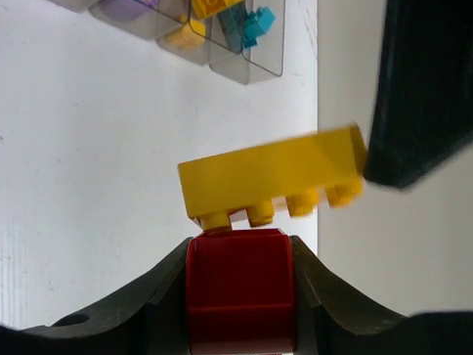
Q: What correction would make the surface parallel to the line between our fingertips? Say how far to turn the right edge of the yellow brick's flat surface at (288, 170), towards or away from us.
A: Turn it 2 degrees towards us.
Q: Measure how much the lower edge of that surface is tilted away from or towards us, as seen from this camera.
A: 9 degrees towards.
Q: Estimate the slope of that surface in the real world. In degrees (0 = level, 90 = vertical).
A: 47 degrees.
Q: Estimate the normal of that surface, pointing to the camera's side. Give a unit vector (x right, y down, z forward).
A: x=-0.03, y=-0.13, z=-0.99
